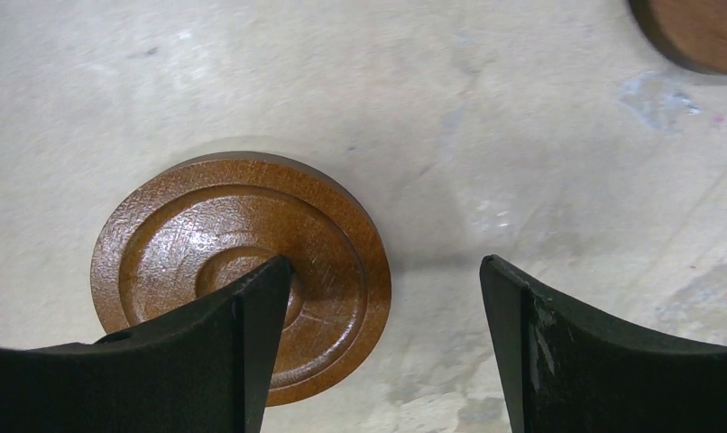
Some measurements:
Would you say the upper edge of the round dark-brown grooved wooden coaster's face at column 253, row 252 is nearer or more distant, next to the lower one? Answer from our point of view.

nearer

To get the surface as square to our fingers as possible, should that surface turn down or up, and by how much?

turn it down by 32 degrees

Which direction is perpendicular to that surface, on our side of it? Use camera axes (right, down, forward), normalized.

(0.05, 0.31, -0.95)

